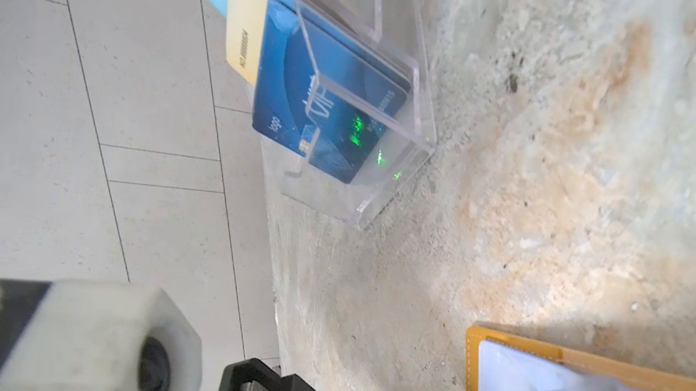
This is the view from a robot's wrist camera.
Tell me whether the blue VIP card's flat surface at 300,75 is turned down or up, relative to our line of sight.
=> down
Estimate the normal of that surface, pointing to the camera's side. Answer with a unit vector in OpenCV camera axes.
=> (-0.37, 0.82, -0.45)
